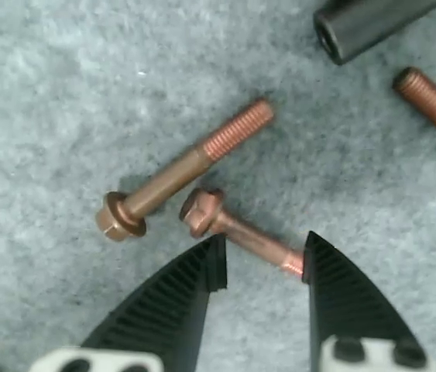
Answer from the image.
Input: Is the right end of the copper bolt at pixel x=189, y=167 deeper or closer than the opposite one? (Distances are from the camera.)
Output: Closer.
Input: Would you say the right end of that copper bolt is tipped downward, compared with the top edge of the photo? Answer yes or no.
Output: No.
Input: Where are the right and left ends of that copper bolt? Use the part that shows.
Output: x=270, y=105 and x=103, y=232
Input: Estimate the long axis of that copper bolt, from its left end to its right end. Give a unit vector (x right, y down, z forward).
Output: [0.78, -0.58, -0.23]
